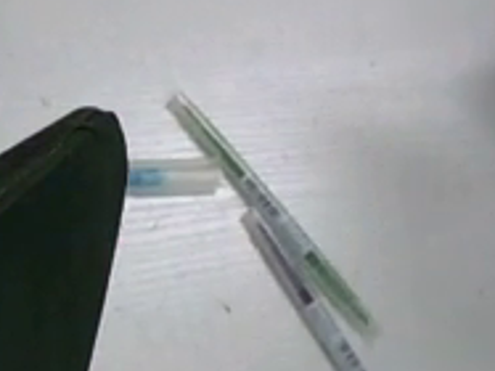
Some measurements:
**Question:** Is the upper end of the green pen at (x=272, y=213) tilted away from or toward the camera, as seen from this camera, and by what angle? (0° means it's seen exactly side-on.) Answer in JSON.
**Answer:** {"direction": "away", "degrees": 2}

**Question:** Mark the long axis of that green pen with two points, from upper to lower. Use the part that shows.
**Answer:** (x=173, y=95) and (x=373, y=333)

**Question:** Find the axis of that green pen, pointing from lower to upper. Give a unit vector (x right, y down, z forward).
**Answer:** [-0.64, -0.76, 0.08]

